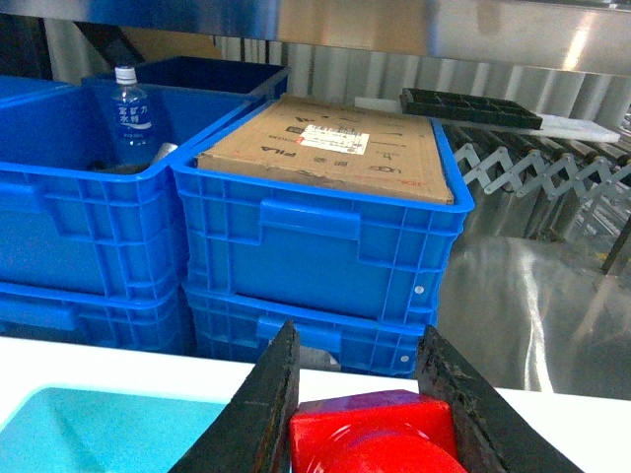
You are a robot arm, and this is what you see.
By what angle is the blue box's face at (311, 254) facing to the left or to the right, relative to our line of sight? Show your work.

Normal (right, down, forward): [-0.15, 0.49, -0.86]
Result: To the left by 11°

